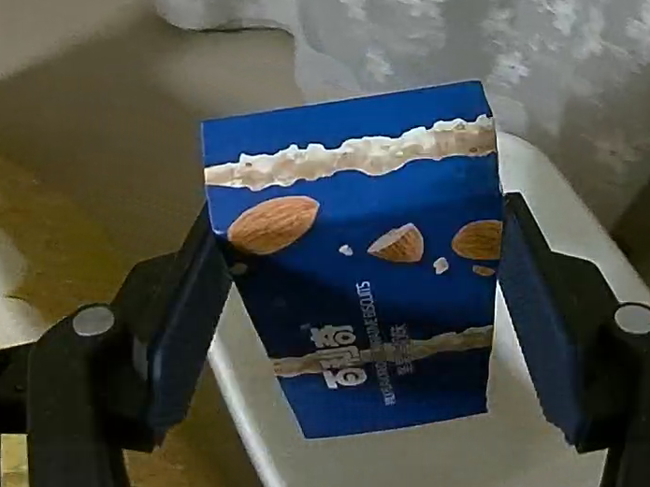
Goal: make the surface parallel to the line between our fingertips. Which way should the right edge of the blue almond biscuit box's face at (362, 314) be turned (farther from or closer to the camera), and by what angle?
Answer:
turn it 5° closer to the camera
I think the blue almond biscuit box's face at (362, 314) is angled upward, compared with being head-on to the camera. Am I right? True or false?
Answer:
false
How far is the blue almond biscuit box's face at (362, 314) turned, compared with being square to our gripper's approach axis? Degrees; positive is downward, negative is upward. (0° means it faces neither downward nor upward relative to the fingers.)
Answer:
13
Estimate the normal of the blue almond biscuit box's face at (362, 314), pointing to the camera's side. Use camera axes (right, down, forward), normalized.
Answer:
[0.04, 0.71, -0.70]
